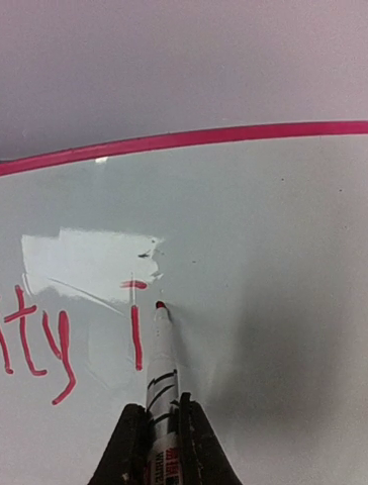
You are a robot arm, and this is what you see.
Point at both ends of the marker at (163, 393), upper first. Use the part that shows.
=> (163, 301) and (163, 484)
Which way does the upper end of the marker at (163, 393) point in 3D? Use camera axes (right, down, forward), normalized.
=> [-0.06, -0.25, 0.97]
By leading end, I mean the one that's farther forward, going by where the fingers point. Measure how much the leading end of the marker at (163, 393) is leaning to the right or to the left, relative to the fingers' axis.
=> Right by 1°
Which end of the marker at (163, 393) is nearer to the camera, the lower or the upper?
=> Lower
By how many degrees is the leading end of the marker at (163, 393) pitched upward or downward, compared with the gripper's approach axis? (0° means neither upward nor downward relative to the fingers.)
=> Down by 12°
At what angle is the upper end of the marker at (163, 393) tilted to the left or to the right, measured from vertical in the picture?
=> 0°
